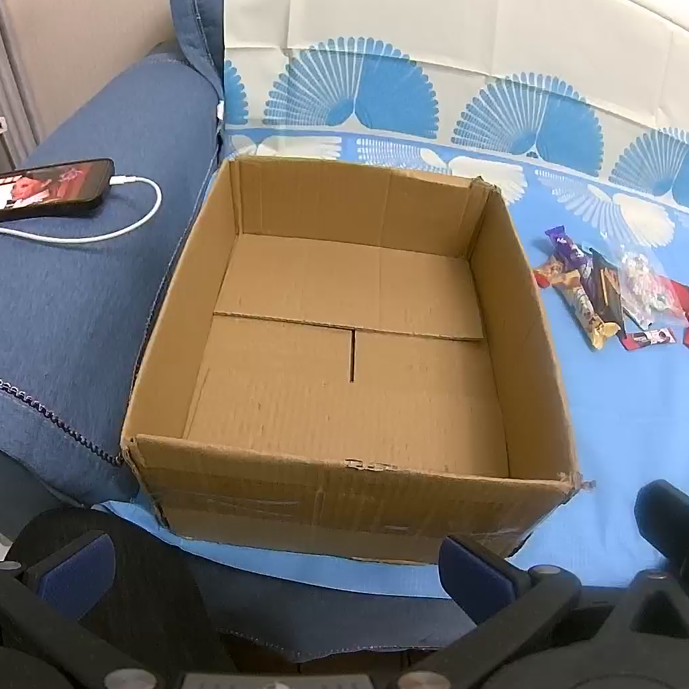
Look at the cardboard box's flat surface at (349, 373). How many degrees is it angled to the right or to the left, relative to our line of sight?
Right by 7°.
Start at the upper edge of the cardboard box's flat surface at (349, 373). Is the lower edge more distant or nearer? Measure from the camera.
Nearer.
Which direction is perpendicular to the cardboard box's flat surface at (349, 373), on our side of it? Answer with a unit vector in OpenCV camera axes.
[0.09, -0.66, -0.75]
